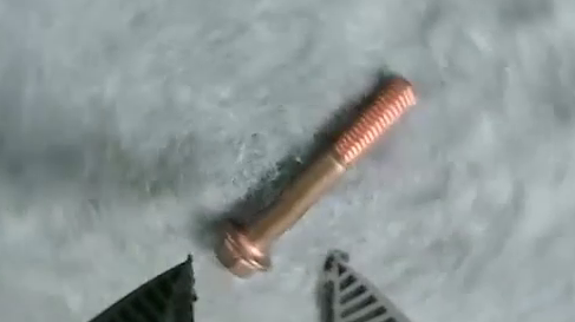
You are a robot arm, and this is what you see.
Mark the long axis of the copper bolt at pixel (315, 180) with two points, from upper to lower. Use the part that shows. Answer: (410, 84) and (228, 269)
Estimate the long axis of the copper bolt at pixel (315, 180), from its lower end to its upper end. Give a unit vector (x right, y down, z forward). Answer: [0.66, -0.71, -0.23]
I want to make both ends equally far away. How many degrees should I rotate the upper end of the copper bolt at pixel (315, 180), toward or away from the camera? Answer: Turn it 14° away from the camera.
